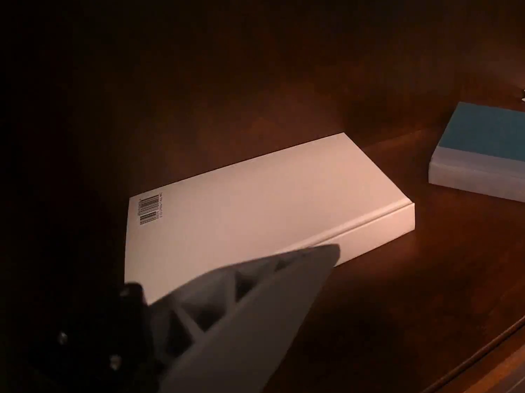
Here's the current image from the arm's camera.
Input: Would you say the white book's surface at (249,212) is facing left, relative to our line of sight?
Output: yes
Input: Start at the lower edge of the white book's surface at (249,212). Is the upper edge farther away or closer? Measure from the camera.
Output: farther away
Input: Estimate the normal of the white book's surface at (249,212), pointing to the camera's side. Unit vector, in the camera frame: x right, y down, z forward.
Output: x=-0.25, y=-0.78, z=-0.58
